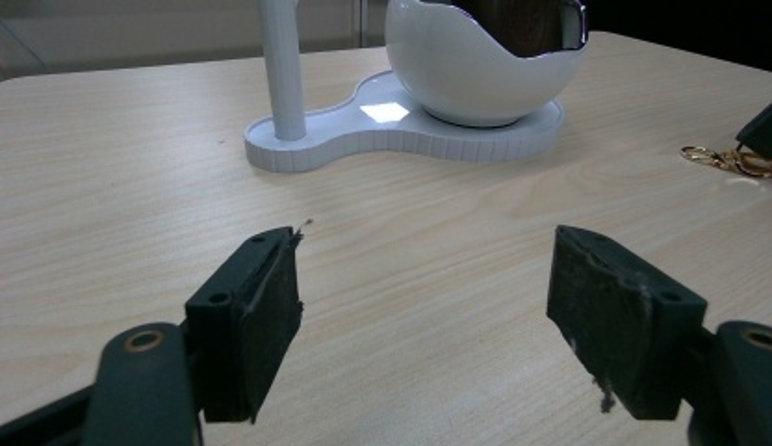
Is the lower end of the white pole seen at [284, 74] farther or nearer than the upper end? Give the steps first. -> Ends: lower [291, 140]; upper [276, 0]
Axis, upper to lower (right, down, forward): x=-0.03, y=0.80, z=0.60
Result: farther
